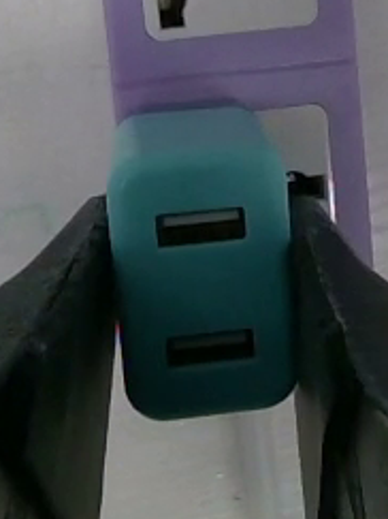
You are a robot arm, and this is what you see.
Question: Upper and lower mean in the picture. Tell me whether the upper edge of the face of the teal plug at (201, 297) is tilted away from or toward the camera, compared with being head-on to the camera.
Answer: Toward the camera

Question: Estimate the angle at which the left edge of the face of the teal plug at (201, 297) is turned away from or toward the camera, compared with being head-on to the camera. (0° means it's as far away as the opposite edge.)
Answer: 3 degrees toward the camera

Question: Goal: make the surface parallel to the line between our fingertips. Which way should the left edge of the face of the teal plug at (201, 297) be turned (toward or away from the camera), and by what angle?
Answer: Turn it 5 degrees away from the camera

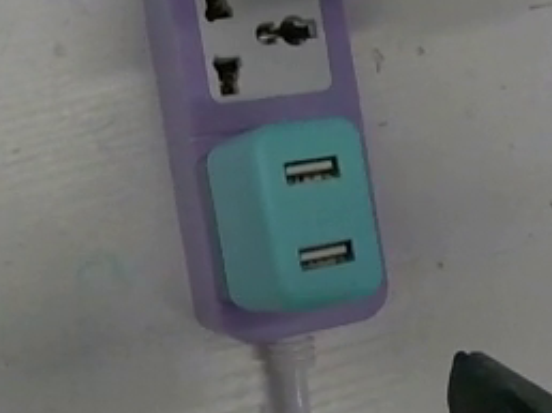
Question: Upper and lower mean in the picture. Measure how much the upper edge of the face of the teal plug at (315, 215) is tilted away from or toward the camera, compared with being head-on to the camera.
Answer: 5 degrees away from the camera

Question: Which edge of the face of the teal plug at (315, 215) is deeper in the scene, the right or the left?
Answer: The right edge

